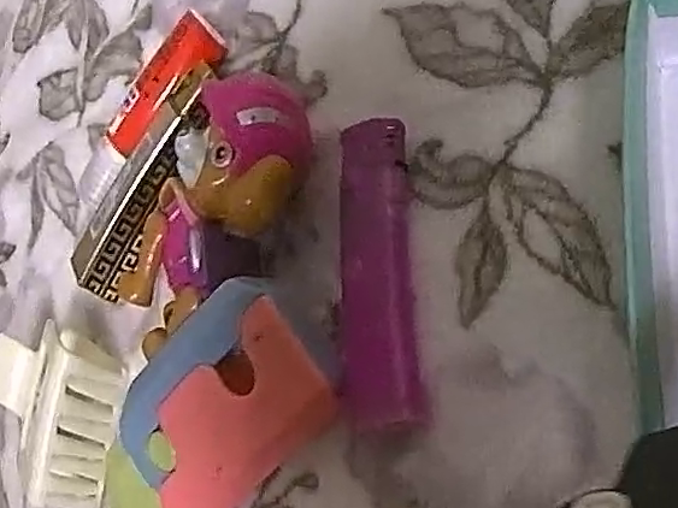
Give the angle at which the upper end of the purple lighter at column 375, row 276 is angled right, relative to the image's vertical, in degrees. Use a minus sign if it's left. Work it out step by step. Ends: upper column 379, row 117; lower column 385, row 434
Result: -1
